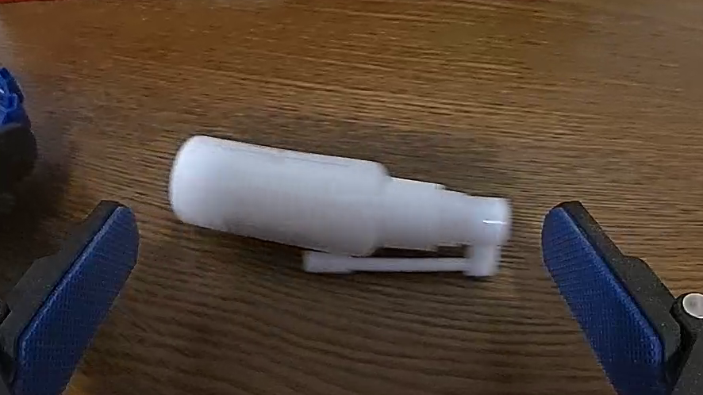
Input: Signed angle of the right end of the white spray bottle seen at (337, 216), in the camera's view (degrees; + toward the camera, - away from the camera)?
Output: -4
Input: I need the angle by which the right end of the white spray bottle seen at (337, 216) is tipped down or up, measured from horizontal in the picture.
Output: 12 degrees down.
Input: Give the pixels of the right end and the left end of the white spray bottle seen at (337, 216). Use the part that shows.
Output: (507, 247) and (169, 173)
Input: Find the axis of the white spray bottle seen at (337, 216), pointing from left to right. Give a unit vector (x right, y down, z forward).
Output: (0.97, 0.22, 0.08)
